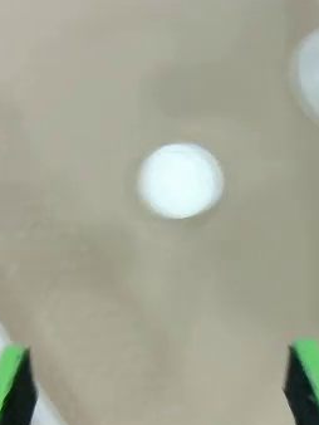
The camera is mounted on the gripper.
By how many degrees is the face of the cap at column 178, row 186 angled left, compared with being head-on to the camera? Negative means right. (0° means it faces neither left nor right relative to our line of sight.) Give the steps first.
Normal (right, down, forward): [0.27, -0.26, -0.93]
Result: -19

